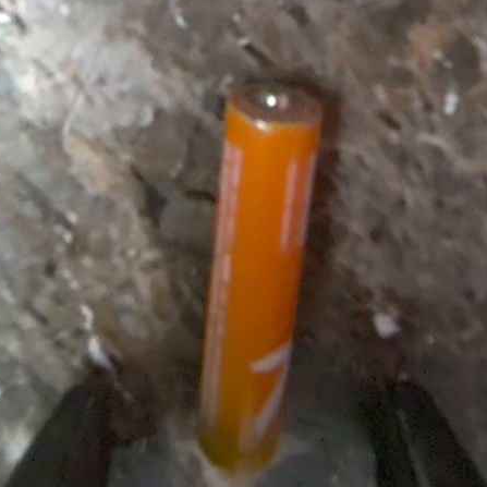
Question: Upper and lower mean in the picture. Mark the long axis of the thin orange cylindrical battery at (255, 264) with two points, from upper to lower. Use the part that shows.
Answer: (274, 83) and (233, 473)

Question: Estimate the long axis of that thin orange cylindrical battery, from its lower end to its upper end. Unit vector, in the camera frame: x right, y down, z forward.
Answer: x=0.09, y=-0.80, z=-0.59

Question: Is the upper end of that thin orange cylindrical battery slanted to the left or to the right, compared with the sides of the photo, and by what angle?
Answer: 6 degrees right

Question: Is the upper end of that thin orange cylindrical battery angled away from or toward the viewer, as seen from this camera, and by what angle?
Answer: 40 degrees toward

